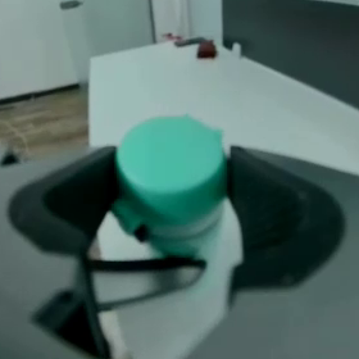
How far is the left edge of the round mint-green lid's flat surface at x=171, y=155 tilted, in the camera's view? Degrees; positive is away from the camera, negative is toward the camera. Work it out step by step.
Normal (right, down, forward): x=0.05, y=-0.38, z=-0.92
Result: -1
